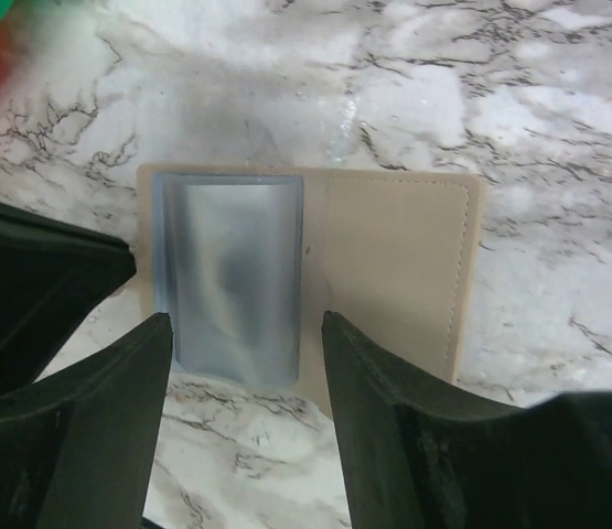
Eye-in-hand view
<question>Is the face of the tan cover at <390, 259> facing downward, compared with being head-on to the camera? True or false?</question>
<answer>true</answer>
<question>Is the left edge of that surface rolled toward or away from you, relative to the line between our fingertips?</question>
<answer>away</answer>
